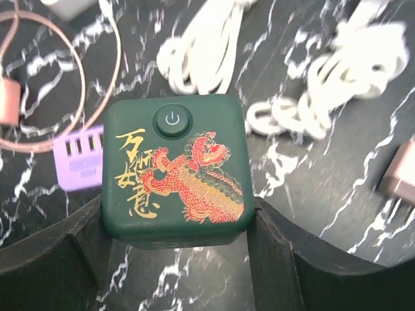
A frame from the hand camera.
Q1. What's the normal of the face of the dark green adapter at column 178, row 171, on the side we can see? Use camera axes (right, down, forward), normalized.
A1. [0.01, -0.34, -0.94]

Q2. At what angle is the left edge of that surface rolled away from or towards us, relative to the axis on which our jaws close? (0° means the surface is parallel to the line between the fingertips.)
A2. 1 degree away from us

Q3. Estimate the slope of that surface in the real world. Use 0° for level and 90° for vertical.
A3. 17 degrees

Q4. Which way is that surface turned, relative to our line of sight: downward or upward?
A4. upward

